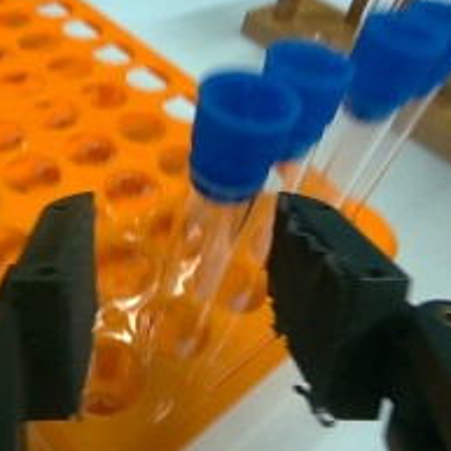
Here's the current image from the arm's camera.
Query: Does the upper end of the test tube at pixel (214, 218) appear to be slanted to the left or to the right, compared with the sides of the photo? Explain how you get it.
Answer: Ends: upper (257, 75); lower (171, 358)
Result: To the right
